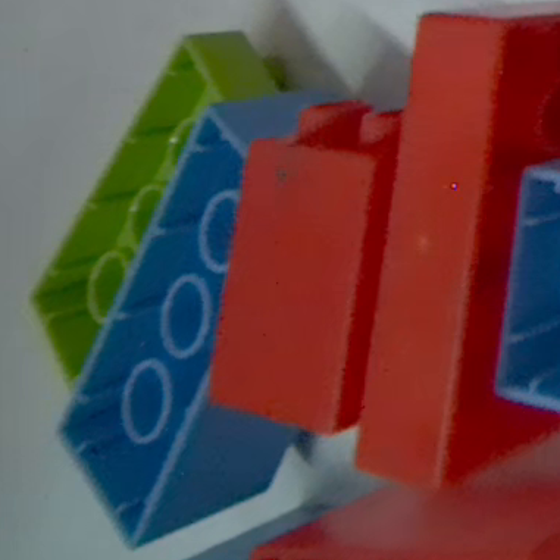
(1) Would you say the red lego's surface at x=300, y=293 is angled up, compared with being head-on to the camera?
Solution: Nope.
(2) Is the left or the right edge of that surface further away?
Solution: The left edge.
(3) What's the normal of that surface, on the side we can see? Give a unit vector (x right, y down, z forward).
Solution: [-0.88, 0.13, -0.47]
